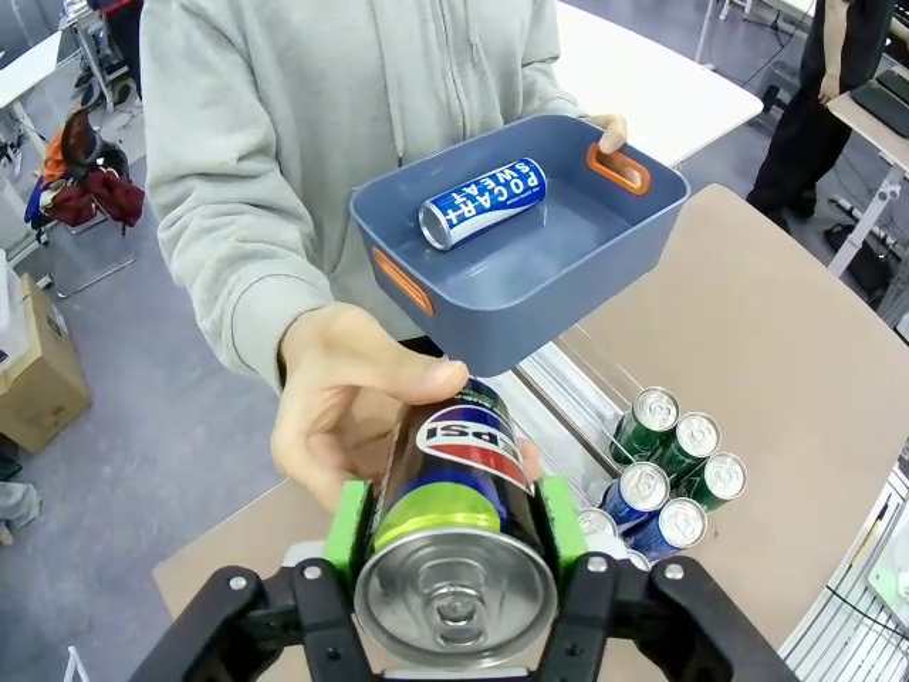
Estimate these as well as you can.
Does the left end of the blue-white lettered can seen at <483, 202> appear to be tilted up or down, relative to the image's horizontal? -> down
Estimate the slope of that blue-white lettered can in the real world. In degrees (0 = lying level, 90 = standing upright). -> 1 deg
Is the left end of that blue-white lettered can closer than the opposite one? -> yep
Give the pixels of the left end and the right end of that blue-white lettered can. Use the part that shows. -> <422, 233> and <544, 172>
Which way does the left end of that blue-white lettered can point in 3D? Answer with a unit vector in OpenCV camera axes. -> x=-0.81, y=0.51, z=-0.30
